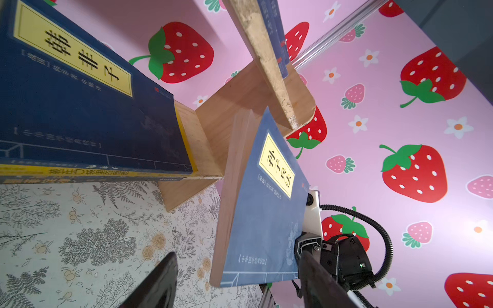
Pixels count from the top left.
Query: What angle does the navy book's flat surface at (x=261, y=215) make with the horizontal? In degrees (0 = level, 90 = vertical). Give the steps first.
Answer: Normal (right, down, forward): [0.84, 0.02, -0.55]
Up: [0.82, -0.51, -0.26]
Result: 35 degrees
